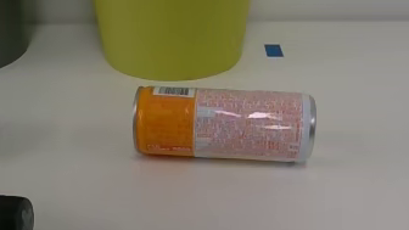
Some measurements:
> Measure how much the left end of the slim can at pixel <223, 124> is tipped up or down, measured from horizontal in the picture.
3 degrees up
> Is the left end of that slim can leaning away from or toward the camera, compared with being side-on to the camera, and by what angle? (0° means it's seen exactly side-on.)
1 degree away from the camera
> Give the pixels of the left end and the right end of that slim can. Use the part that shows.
<133, 119> and <315, 129>
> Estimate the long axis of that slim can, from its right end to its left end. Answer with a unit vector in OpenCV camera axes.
[-1.00, -0.05, 0.05]
